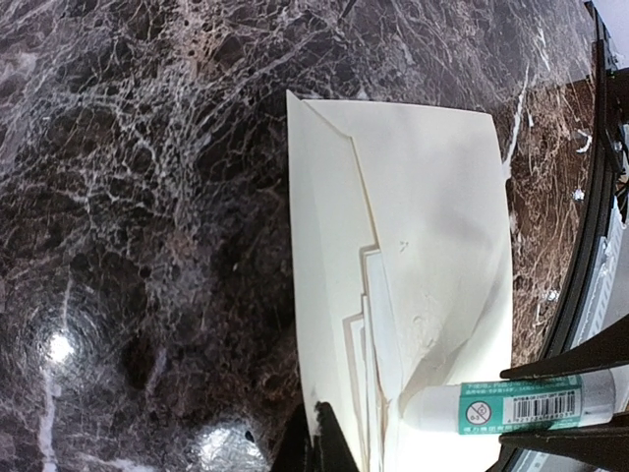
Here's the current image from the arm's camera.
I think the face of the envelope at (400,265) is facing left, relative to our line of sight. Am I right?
no
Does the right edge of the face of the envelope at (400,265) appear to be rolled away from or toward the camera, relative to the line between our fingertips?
away
